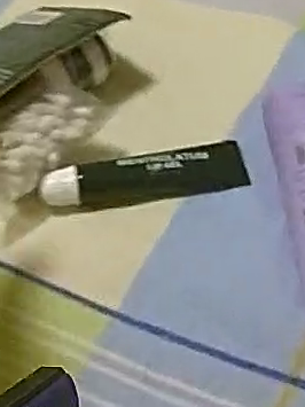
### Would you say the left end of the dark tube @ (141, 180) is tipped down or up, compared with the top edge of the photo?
down

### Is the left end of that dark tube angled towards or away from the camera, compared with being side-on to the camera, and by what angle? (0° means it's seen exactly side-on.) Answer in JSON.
{"direction": "towards", "degrees": 7}

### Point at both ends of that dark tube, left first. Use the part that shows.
(34, 196) and (248, 163)

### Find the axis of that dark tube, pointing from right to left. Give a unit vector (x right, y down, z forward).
(-0.98, 0.16, -0.13)

